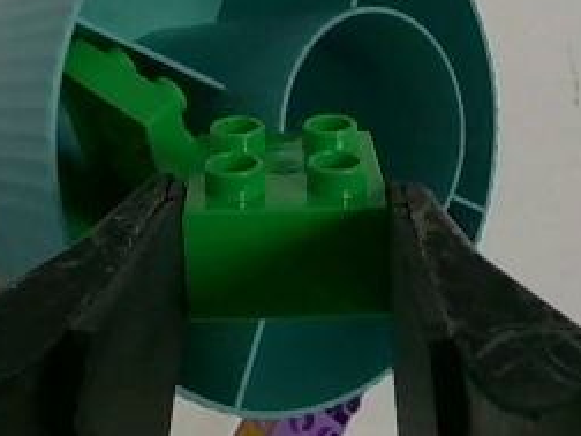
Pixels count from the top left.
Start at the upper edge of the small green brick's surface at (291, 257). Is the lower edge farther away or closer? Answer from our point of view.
farther away
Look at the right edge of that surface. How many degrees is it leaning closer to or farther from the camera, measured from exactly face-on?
4 deg farther from the camera
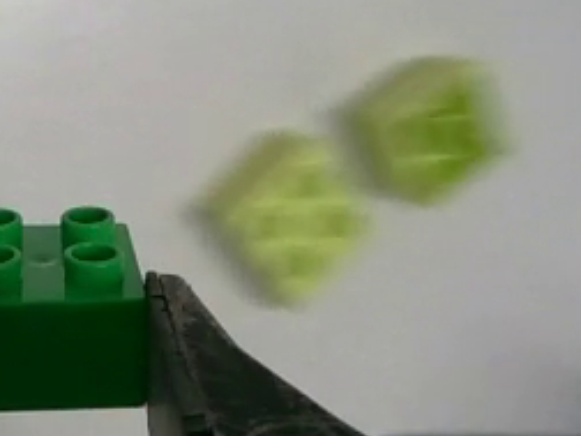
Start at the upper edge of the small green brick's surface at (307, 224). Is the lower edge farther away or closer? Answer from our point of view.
farther away
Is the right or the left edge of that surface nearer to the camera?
the left edge
